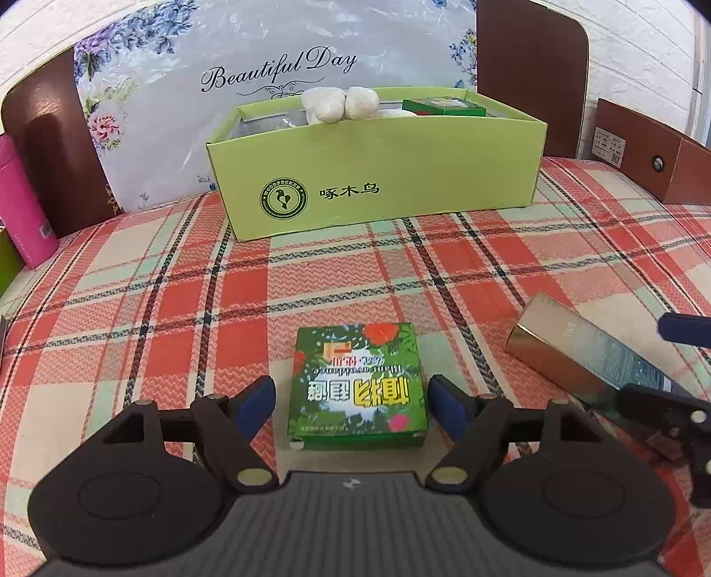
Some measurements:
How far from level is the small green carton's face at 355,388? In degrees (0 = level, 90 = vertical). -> 2 degrees
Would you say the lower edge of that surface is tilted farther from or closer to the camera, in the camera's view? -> closer
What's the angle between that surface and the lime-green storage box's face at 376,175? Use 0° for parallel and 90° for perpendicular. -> 89 degrees
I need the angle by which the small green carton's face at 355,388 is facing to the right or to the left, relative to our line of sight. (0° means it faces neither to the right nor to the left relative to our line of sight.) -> left by 2 degrees
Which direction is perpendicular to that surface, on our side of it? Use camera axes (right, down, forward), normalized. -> x=-0.04, y=-0.71, z=-0.71
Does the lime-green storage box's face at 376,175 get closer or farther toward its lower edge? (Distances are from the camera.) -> farther
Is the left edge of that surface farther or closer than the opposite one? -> closer
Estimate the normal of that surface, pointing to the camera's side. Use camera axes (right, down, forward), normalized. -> x=0.18, y=0.68, z=-0.71
